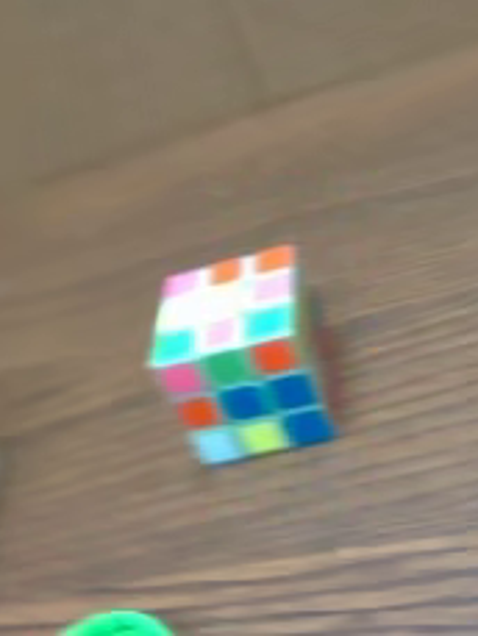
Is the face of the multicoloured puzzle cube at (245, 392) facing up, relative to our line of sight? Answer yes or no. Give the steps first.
Normal (right, down, forward): (-0.06, 0.63, -0.77)
Result: no

